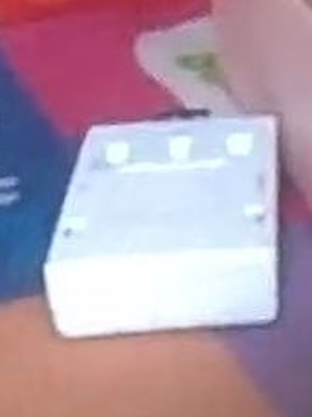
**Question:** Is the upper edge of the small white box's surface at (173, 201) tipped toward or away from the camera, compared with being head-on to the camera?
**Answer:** Away.

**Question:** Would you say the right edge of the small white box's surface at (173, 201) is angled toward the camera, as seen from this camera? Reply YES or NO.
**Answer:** YES

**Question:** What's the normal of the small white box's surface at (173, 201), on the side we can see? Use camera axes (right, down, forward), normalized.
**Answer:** x=-0.10, y=-0.89, z=-0.44

